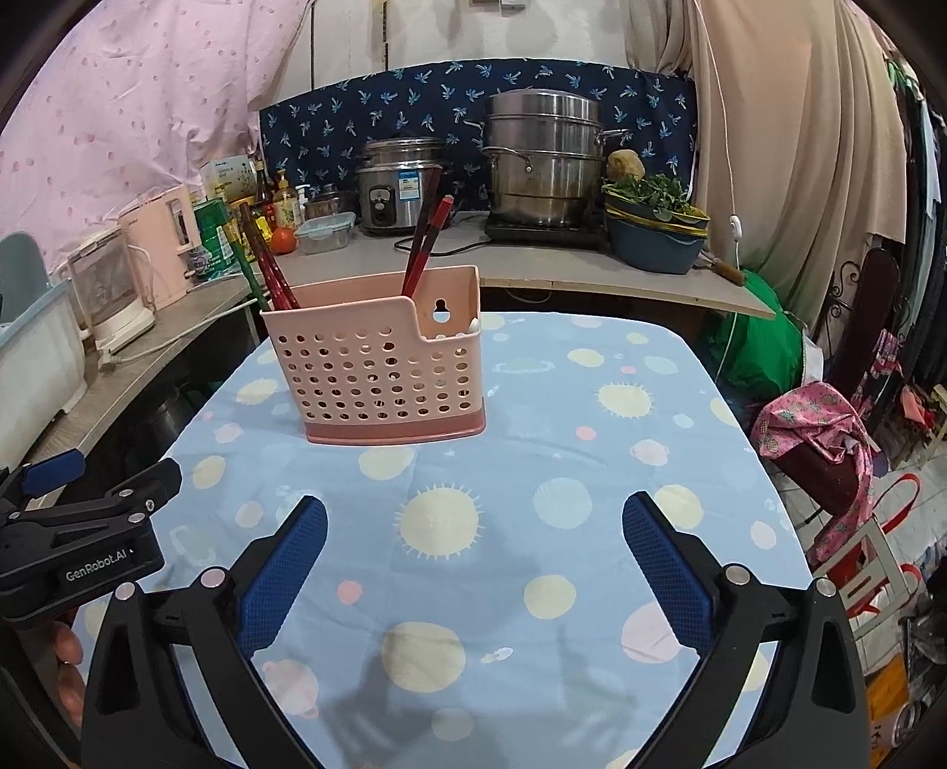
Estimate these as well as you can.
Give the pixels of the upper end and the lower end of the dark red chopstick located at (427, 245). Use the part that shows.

(450, 195) and (406, 296)

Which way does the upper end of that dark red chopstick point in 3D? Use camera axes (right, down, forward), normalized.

[0.42, -0.69, -0.58]

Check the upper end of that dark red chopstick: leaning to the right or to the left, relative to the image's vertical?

right

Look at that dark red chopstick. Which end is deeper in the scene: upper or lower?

lower

